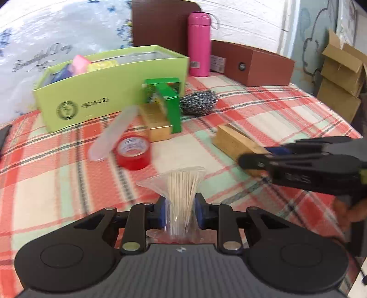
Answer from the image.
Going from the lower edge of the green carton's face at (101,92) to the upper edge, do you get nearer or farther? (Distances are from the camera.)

Nearer.

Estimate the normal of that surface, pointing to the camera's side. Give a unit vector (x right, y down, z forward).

x=0.49, y=0.65, z=-0.58

